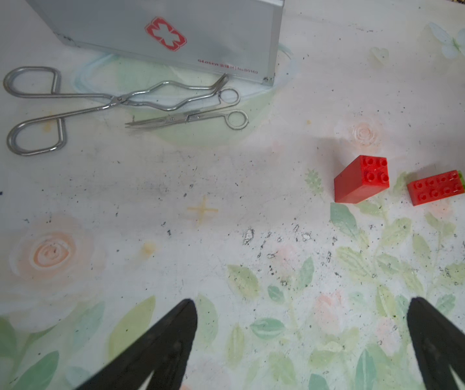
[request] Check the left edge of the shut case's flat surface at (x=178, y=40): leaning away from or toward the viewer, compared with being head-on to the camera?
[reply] Away
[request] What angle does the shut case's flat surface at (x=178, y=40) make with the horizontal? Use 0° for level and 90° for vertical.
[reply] 88 degrees
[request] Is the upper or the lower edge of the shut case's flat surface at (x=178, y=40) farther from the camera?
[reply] Lower
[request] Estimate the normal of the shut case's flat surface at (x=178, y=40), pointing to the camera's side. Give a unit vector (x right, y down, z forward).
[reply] x=-0.12, y=0.97, z=-0.21
